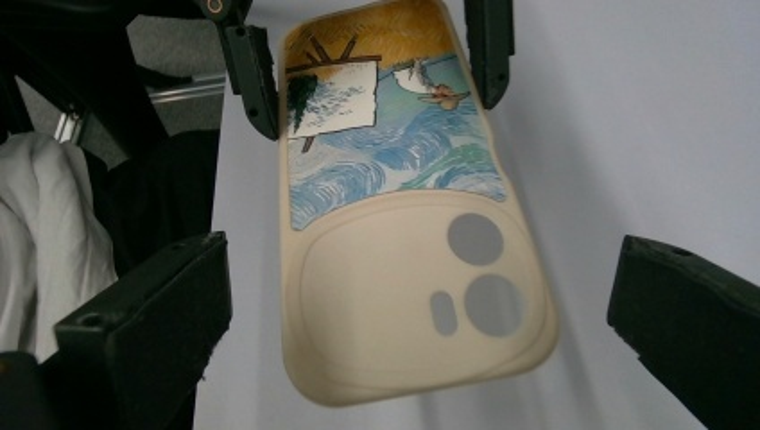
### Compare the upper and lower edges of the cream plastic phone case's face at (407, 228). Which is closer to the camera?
lower

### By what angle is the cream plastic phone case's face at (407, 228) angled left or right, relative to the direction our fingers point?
left by 2°

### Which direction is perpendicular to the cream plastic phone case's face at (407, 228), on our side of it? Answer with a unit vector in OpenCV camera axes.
x=-0.02, y=-0.44, z=-0.90

